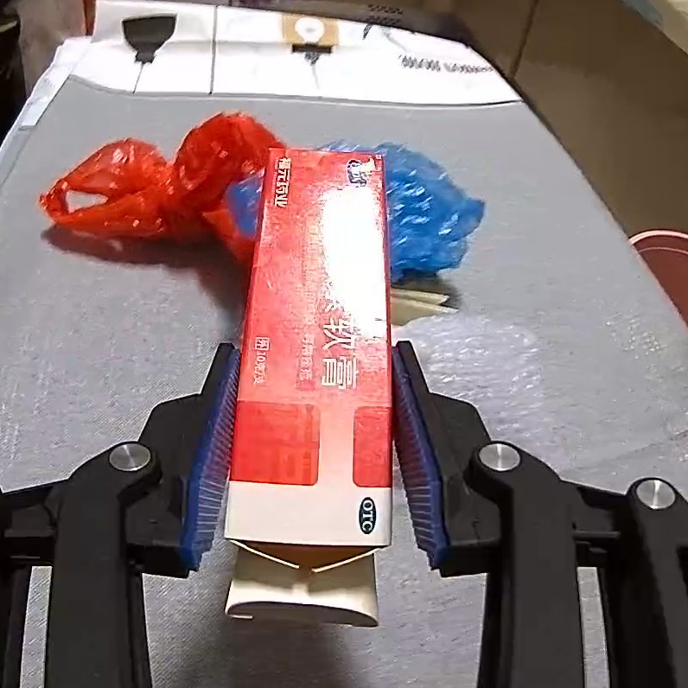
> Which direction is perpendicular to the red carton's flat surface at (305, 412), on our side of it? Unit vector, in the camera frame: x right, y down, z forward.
[0.04, -0.47, -0.88]
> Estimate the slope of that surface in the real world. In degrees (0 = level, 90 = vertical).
10°.
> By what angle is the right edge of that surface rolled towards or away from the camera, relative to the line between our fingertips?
1° towards the camera.
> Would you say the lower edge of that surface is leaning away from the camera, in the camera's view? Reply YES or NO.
NO
